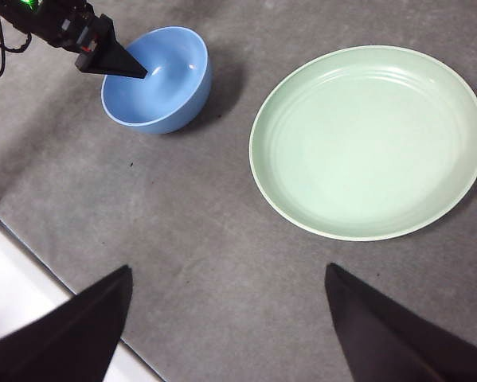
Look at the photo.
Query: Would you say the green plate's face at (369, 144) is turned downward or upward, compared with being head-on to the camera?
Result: up
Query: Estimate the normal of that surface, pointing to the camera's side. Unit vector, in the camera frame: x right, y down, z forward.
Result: [-0.32, -0.37, -0.87]
